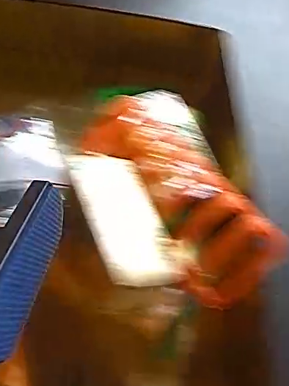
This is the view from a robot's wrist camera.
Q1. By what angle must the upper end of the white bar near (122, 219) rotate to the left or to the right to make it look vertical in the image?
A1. Turn it 25 degrees to the right.

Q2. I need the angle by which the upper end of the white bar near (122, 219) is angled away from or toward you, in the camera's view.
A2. 24 degrees away from me.

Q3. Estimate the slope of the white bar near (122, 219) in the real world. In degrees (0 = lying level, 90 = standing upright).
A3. 3 degrees.

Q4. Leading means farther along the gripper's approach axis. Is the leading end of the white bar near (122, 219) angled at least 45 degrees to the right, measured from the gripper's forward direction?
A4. No.

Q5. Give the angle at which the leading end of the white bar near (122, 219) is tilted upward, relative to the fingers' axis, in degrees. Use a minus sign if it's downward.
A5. 32

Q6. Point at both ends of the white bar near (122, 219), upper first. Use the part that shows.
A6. (90, 146) and (157, 291)

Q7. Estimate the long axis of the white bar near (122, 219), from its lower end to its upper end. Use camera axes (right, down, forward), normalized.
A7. [-0.40, -0.81, 0.42]

